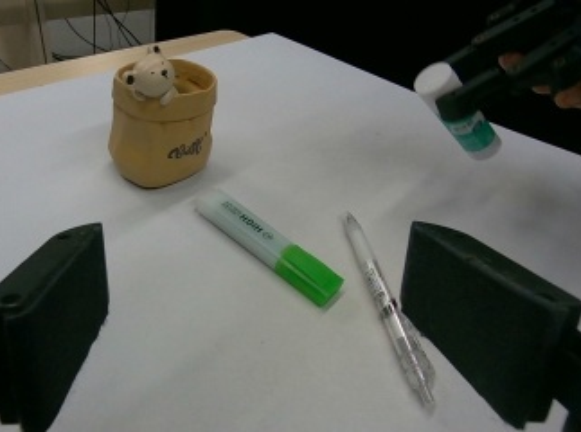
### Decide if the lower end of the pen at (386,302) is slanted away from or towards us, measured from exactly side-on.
towards

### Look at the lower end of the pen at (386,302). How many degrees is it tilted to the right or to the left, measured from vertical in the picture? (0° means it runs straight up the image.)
right by 25 degrees

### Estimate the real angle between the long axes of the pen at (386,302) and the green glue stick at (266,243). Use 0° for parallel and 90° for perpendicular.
41 degrees

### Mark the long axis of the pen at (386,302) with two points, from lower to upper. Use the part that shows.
(434,405) and (345,213)

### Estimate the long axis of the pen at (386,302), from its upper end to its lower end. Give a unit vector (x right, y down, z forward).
[0.21, 0.68, -0.70]

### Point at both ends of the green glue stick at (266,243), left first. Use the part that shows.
(199,194) and (336,295)

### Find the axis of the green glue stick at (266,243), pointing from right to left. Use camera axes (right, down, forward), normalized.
[-0.78, -0.53, 0.33]

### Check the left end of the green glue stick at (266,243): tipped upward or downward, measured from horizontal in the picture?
up

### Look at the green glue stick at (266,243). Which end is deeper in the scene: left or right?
left

